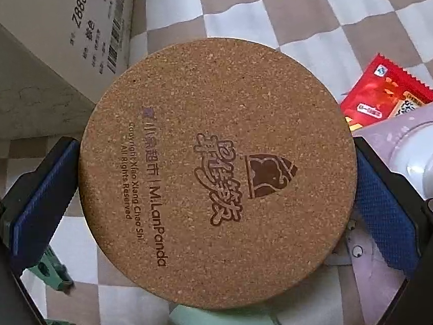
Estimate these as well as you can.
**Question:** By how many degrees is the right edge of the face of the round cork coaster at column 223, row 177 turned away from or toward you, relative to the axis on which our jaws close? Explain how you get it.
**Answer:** Normal (right, down, forward): [-0.05, -0.06, -1.00]
Line between the fingertips: [1.00, 0.00, 0.01]
Result: 4 deg toward me

